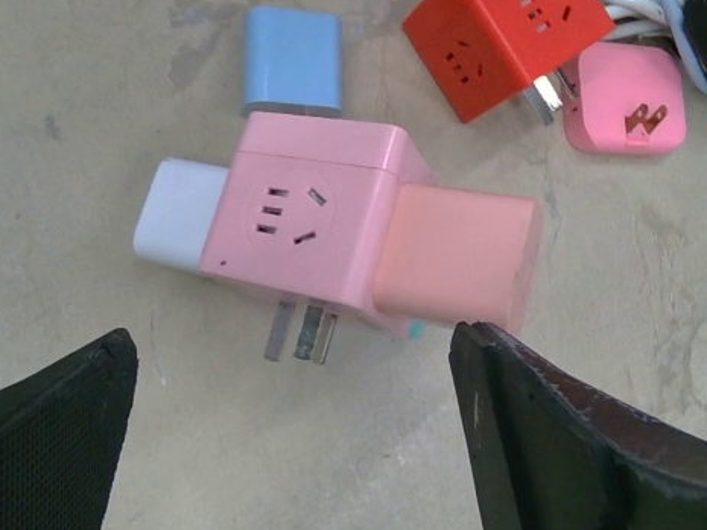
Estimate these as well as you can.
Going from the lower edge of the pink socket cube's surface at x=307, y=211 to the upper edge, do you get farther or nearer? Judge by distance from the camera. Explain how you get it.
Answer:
Normal (right, down, forward): (-0.33, -0.25, -0.91)
Result: Farther
